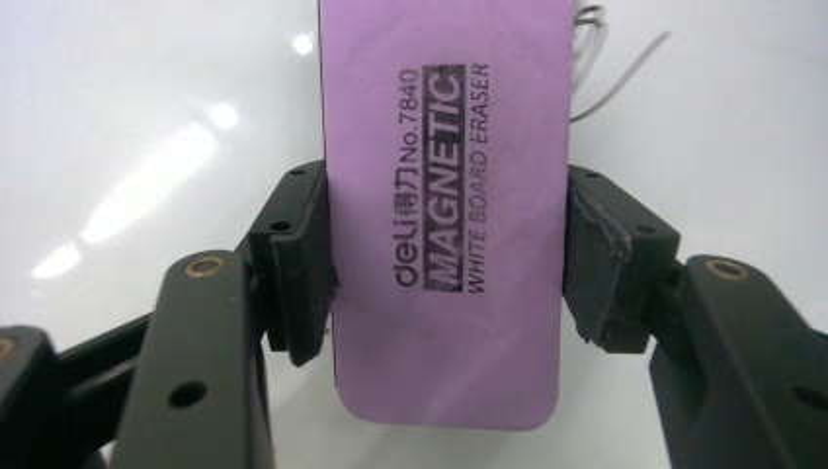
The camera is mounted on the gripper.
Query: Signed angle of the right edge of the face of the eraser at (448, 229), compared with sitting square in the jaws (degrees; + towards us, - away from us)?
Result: 5
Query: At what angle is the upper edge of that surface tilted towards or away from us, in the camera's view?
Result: towards by 9°
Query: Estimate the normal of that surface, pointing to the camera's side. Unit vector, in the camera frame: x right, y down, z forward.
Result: [-0.09, 0.18, -0.98]
